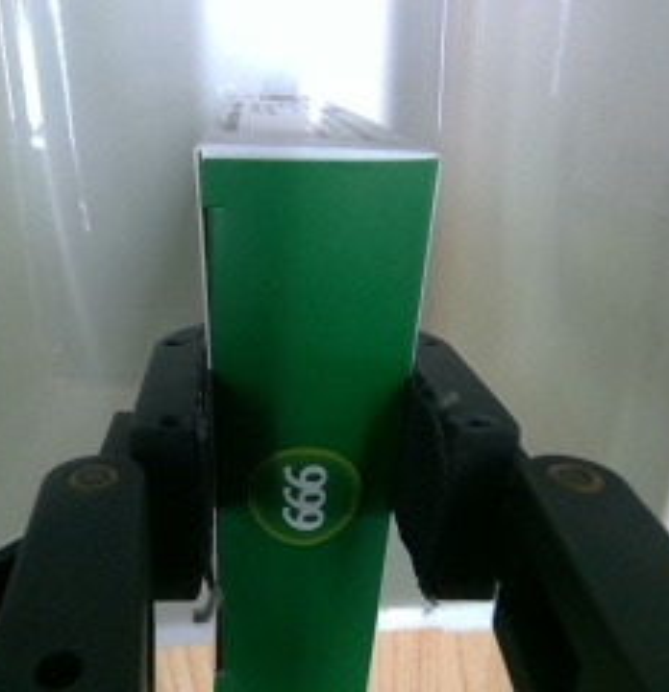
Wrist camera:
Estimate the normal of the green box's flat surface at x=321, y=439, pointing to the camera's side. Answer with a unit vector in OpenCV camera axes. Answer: x=0.16, y=0.34, z=-0.93
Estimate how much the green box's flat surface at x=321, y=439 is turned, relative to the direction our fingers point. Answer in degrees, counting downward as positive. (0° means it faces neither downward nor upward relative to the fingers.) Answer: 2
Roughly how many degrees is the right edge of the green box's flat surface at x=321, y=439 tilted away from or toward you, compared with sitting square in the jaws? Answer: 1 deg away from me
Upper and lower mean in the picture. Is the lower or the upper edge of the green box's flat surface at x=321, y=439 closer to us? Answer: The upper edge
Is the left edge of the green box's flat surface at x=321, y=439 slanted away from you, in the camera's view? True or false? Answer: False
